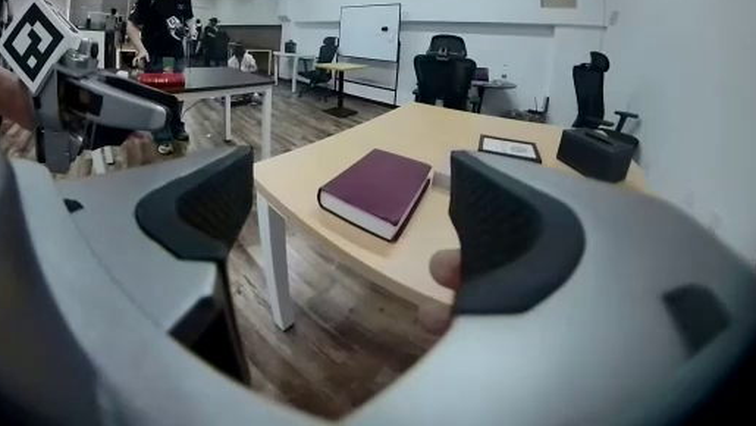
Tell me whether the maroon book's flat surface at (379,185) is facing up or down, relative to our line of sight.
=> Up
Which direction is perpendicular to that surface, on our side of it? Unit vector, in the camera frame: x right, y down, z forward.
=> [0.11, -0.75, -0.65]
